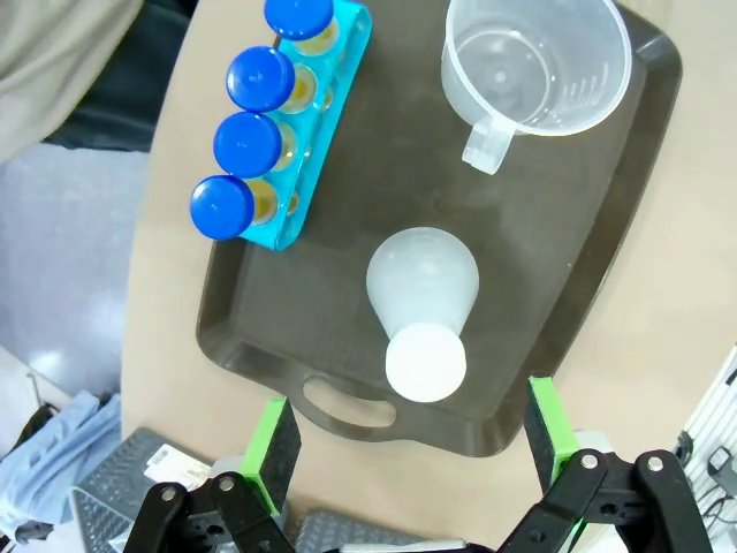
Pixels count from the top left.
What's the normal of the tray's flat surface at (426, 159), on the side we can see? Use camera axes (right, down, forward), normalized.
[-0.11, 0.30, -0.95]
